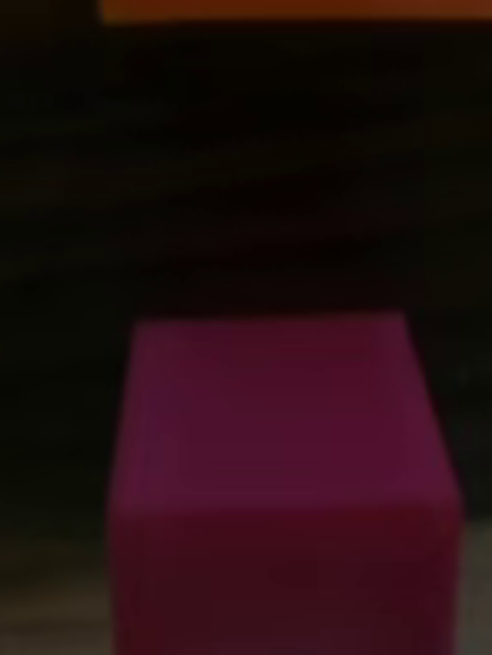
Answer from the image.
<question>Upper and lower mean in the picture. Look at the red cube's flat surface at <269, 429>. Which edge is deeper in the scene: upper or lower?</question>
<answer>Upper</answer>
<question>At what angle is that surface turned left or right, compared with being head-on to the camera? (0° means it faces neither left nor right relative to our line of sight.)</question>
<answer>1° left</answer>
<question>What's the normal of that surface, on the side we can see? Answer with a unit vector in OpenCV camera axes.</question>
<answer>(-0.01, -0.89, -0.46)</answer>
